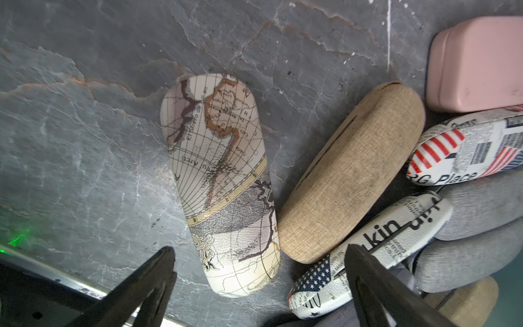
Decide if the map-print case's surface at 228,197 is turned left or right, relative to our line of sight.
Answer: Right
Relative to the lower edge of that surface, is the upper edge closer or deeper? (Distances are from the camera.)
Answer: Closer
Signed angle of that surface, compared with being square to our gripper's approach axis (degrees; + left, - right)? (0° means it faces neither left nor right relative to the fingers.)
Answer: -17
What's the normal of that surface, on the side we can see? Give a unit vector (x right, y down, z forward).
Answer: [0.29, 0.23, -0.93]
